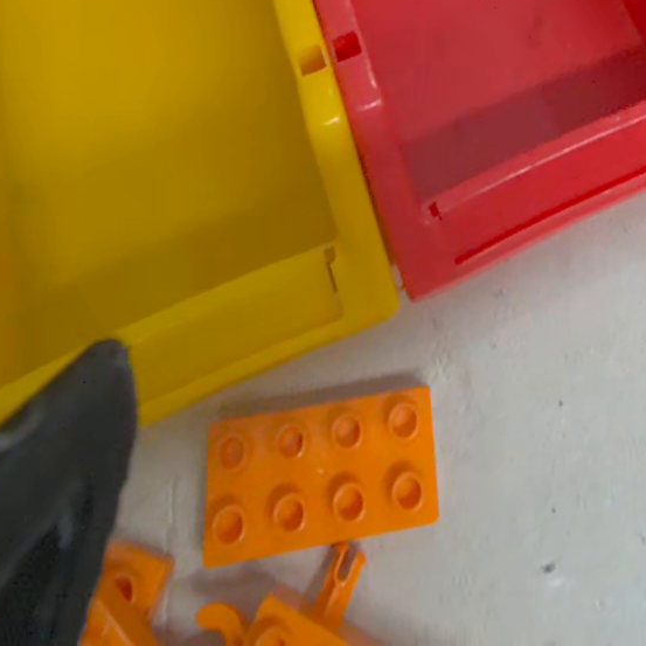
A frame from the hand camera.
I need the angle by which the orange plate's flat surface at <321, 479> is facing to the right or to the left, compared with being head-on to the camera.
8 degrees to the left
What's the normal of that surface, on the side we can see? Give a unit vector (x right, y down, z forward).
(-0.15, -0.09, -0.98)
